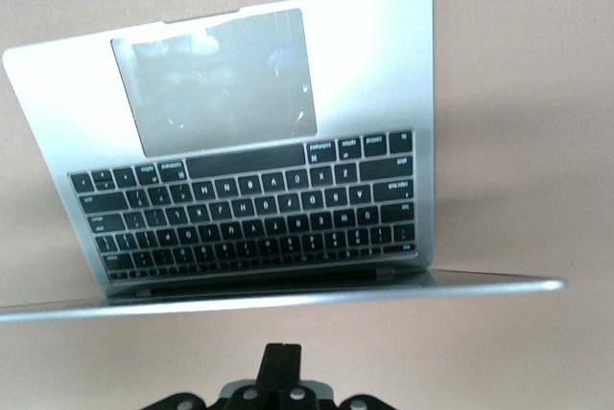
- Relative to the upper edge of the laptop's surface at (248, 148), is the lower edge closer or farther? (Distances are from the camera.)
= Farther
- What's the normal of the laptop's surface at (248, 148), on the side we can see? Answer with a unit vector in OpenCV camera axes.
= (-0.05, 0.33, -0.94)
